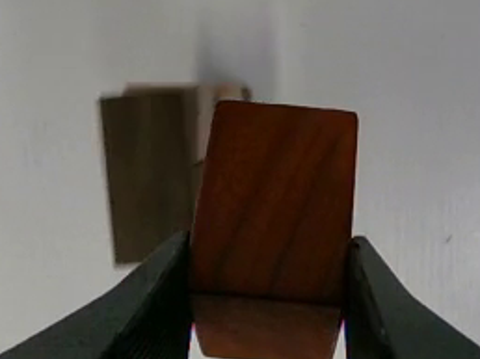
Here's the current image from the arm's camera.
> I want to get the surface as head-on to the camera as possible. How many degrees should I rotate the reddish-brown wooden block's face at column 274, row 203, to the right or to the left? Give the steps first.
Normal (right, down, forward): x=-0.11, y=-0.25, z=-0.96
Result: Turn it right by 4 degrees
